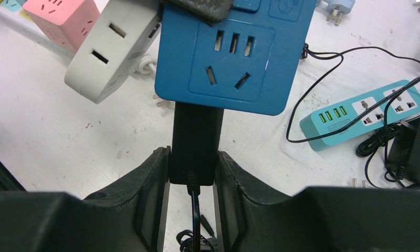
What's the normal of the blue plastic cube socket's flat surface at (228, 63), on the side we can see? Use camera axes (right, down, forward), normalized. (0.08, 0.35, -0.93)
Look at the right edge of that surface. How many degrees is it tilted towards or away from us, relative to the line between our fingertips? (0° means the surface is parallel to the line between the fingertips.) away from us by 1 degree
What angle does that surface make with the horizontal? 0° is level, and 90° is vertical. 39 degrees
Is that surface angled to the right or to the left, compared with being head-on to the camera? to the right
